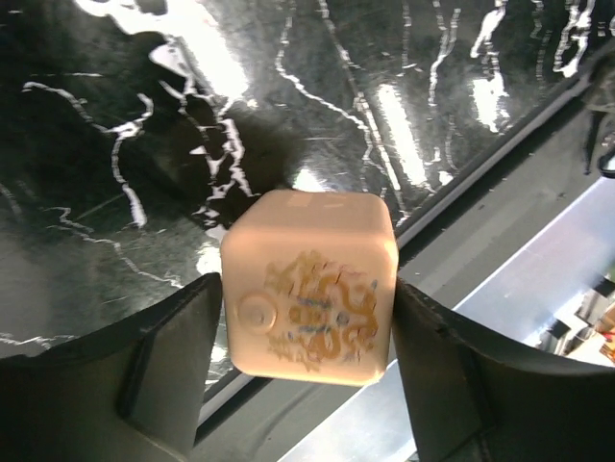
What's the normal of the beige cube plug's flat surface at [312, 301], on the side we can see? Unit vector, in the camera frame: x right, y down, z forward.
x=-0.09, y=0.29, z=-0.95
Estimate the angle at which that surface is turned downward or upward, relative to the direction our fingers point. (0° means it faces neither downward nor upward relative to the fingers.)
32 deg upward
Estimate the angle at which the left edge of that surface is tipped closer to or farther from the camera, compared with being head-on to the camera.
5 deg farther from the camera
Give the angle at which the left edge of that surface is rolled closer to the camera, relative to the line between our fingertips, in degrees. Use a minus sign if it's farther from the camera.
-5
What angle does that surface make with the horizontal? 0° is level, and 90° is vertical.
41 deg
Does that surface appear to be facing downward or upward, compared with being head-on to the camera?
downward
